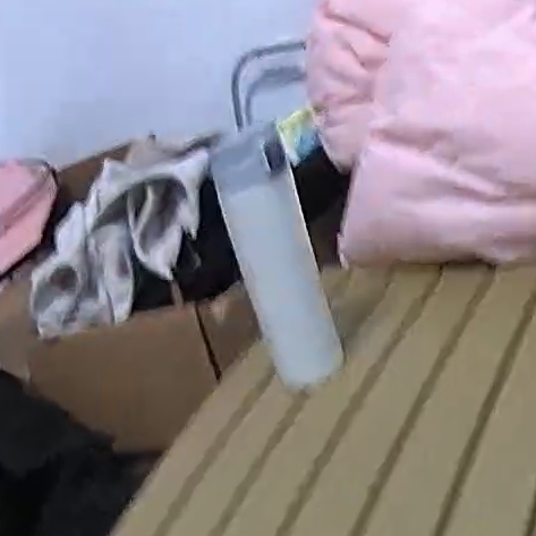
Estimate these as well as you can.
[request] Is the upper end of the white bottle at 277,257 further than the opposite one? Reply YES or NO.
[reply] NO
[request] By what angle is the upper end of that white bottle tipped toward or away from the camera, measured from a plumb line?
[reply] 2° toward the camera
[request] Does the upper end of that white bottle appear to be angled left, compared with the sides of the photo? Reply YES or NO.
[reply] YES
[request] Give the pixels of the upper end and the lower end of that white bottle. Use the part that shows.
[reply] 241,129 and 320,383
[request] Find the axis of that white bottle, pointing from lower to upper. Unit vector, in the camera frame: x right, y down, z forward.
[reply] [-0.33, -0.87, -0.37]
